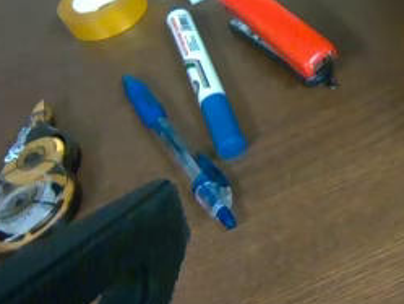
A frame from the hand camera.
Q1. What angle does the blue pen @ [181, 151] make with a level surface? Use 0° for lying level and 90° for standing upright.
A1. 1°

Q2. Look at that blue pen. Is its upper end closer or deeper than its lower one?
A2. deeper

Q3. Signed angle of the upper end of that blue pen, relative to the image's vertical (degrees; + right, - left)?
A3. -38

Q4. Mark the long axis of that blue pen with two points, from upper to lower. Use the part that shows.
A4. [122, 76] and [238, 224]

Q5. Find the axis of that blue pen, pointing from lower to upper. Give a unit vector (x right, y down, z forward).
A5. x=-0.45, y=-0.57, z=0.68

